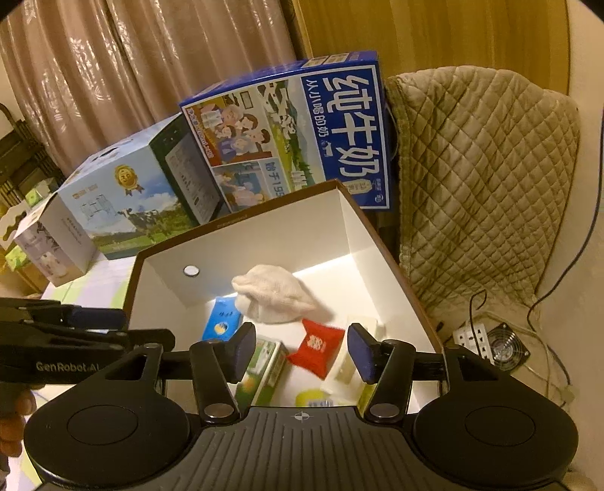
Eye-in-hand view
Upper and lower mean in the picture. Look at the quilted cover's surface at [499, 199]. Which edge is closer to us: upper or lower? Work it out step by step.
Normal (right, down, forward): x=-0.06, y=0.59, z=-0.80
Result: Upper.
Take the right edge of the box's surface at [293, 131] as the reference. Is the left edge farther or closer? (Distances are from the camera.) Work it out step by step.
Normal (right, down, forward): x=-0.23, y=0.71, z=-0.66
Result: Farther.
